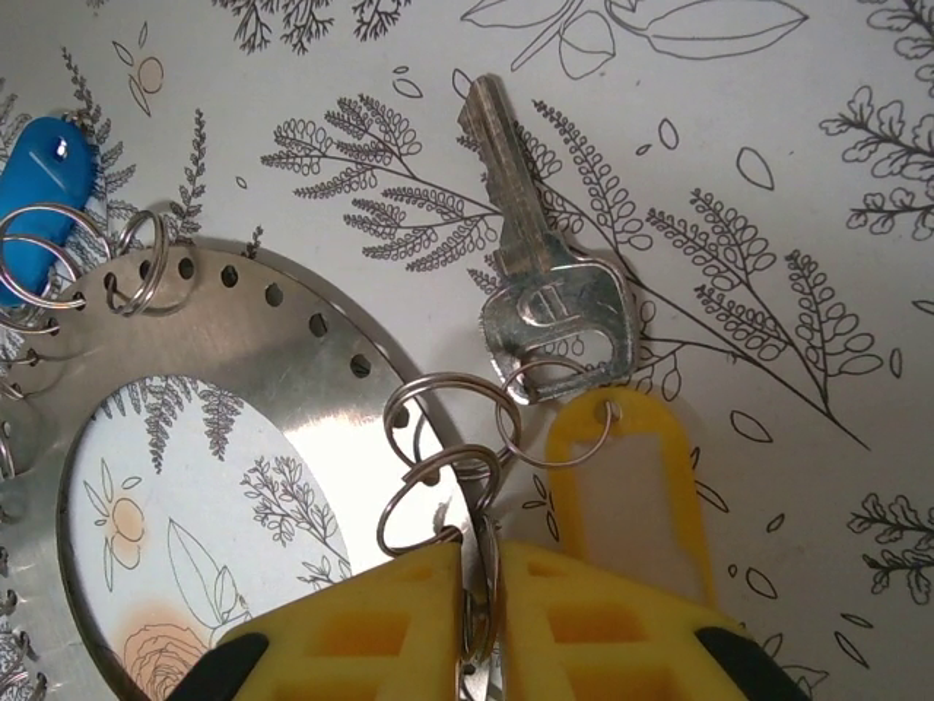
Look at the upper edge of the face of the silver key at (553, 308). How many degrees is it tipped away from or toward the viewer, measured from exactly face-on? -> 5 degrees toward.
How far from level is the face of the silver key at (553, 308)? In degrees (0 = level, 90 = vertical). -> 4 degrees.
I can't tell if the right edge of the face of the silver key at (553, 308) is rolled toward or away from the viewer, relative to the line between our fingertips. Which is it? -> Toward.
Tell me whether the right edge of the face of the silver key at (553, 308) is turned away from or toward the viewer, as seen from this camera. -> Toward.
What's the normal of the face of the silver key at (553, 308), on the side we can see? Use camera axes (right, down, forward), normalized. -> [-0.38, 0.14, -0.91]
